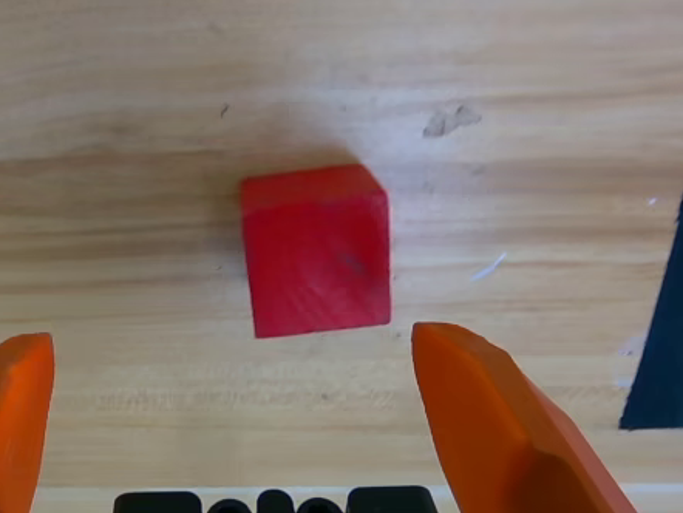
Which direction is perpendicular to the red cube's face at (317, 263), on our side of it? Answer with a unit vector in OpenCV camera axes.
x=0.16, y=0.31, z=-0.94
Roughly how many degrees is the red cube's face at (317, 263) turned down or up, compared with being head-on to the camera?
down by 19 degrees
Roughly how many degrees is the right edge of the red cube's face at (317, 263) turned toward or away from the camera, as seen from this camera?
away by 7 degrees
